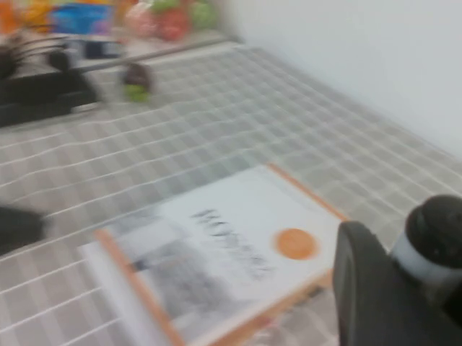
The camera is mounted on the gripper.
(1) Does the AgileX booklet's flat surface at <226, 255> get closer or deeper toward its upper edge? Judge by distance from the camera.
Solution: deeper
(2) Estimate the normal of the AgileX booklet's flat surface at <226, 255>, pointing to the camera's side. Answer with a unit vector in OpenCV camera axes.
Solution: [0.06, -0.80, -0.59]
